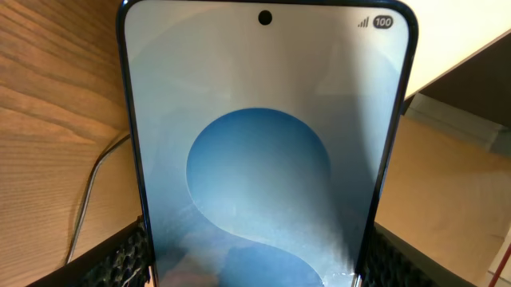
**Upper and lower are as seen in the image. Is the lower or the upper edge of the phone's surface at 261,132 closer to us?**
Upper

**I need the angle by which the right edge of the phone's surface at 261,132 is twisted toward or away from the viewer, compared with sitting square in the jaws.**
2 deg toward

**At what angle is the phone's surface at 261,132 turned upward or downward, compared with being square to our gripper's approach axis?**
6 deg up

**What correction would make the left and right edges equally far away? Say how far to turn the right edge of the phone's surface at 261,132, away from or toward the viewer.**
Turn it 1 deg away from the viewer

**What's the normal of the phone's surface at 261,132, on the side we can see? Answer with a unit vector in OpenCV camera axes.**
x=-0.04, y=0.34, z=-0.94

